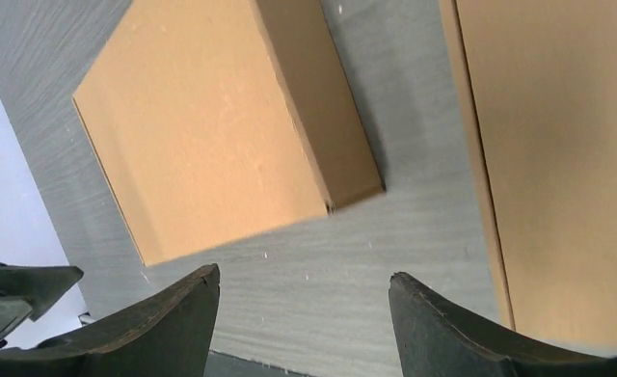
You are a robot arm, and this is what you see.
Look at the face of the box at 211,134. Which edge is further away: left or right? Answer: The left edge
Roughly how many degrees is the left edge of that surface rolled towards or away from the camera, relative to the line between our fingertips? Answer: 38 deg away from the camera
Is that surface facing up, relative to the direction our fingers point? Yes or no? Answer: Yes
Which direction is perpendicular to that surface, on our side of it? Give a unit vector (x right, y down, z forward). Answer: (-0.62, 0.23, -0.75)
